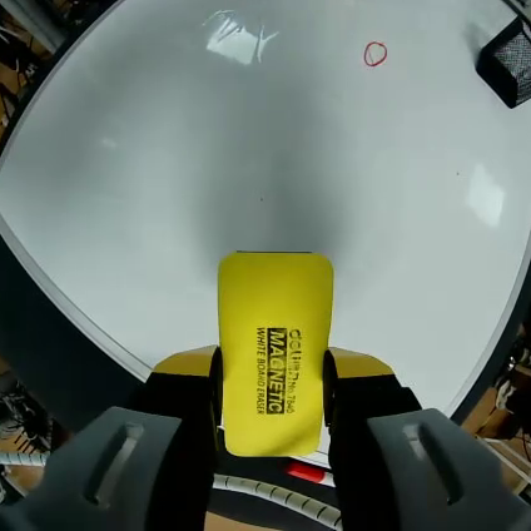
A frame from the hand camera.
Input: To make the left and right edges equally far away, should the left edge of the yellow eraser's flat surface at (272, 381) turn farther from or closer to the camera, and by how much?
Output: Turn it 4 degrees farther from the camera
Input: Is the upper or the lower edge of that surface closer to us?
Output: The upper edge
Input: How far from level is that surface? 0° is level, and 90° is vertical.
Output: 4 degrees
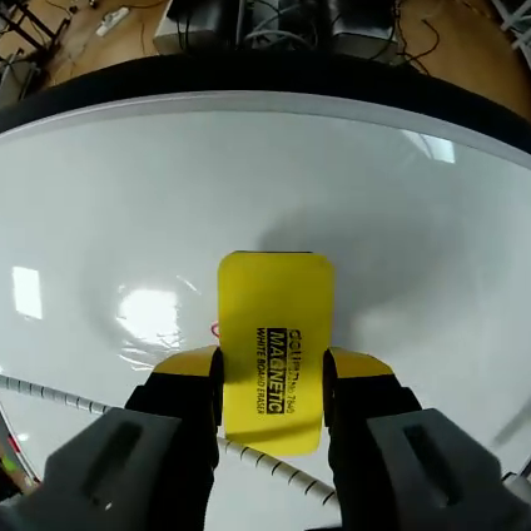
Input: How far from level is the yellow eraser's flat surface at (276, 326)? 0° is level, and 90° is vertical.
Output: 6 degrees
